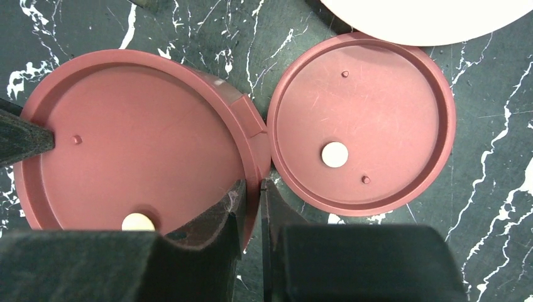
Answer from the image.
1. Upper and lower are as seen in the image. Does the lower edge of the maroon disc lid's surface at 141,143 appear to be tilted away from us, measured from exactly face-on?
yes
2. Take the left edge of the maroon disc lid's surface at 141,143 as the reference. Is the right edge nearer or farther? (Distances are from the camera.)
nearer
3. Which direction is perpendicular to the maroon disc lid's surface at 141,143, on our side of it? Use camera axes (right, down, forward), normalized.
(-0.14, 0.18, -0.97)
